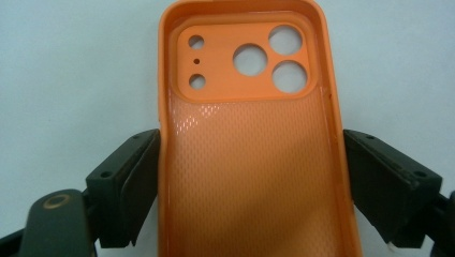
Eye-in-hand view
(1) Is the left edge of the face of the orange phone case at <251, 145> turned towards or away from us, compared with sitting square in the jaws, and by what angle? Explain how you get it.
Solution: Normal (right, down, forward): [0.00, -0.19, -0.98]
Line between the fingertips: [1.00, 0.00, 0.00]
Result: 0°
